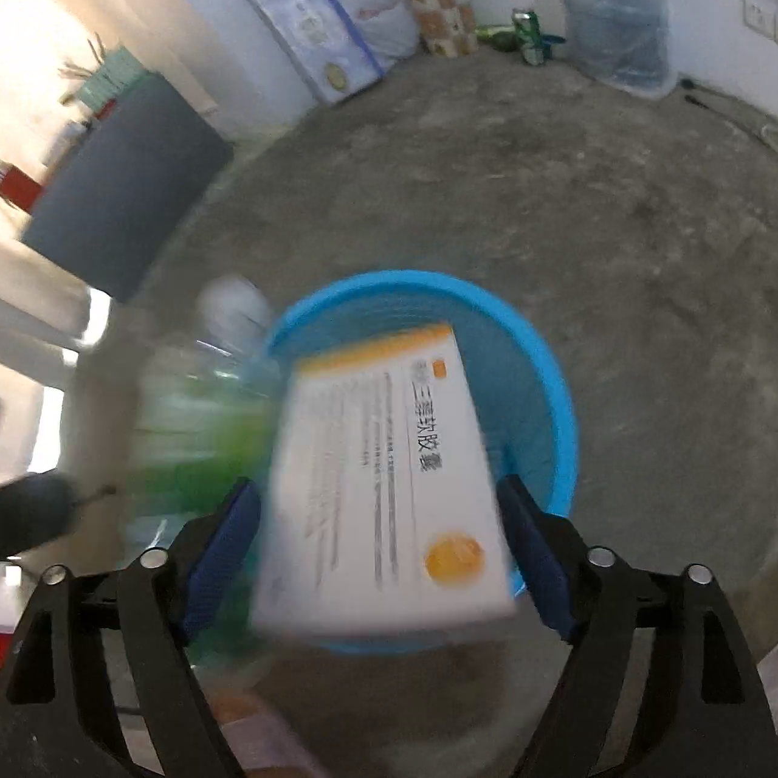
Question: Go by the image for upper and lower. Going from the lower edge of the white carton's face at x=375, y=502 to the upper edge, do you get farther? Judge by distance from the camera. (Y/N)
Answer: Y

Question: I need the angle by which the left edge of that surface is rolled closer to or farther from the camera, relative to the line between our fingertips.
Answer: farther from the camera by 11°

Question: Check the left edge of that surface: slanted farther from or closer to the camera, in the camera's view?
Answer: farther from the camera

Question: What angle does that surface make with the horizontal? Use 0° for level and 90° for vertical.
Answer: 20°

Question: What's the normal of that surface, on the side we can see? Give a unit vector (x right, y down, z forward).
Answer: x=-0.18, y=-0.59, z=-0.79

